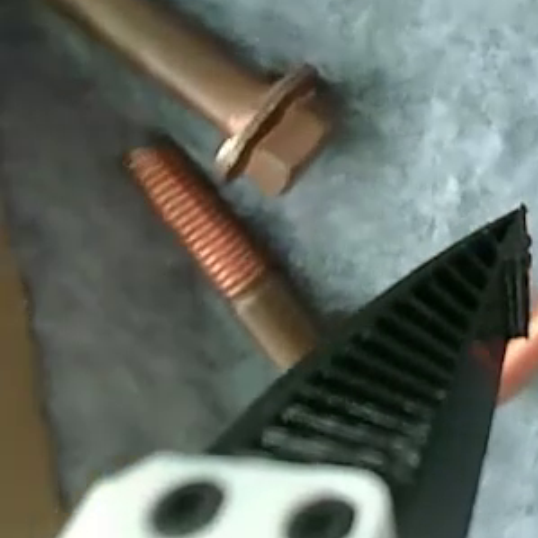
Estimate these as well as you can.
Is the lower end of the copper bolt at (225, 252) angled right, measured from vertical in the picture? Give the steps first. Ends: lower (305, 355); upper (142, 144)
Result: yes
